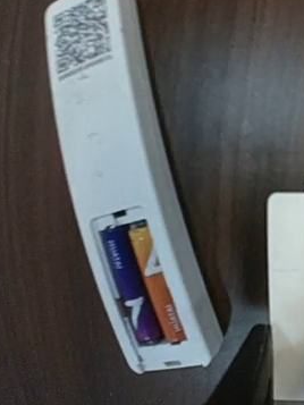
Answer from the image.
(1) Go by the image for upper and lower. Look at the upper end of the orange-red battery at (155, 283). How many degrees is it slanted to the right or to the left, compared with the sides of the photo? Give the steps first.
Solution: Ends: upper (135, 223); lower (178, 342)
Result: 20° left.
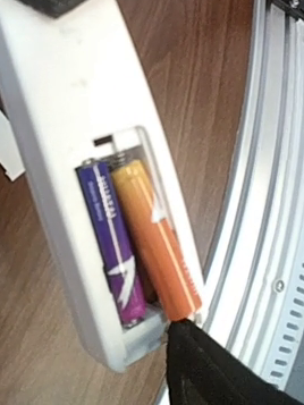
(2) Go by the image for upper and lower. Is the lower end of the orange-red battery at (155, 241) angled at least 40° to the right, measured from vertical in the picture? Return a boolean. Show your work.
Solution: Ends: lower (186, 318); upper (122, 166)
Result: False
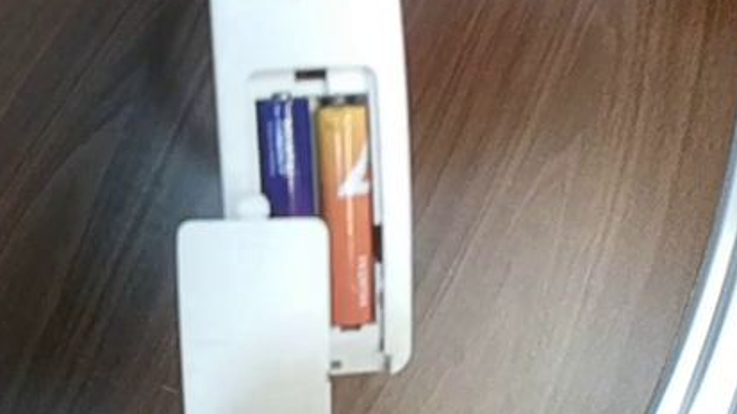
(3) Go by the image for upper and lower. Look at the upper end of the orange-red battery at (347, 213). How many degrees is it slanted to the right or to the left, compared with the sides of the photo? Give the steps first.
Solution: Ends: upper (336, 100); lower (356, 327)
Result: 5° left.
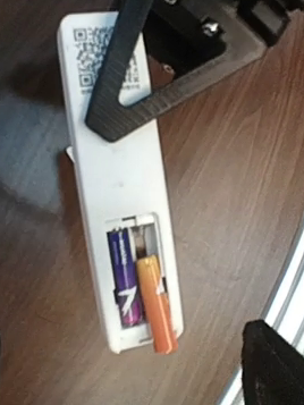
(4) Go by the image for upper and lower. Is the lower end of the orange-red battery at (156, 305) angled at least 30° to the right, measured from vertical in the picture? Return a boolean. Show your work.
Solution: Ends: lower (168, 353); upper (144, 257)
Result: False
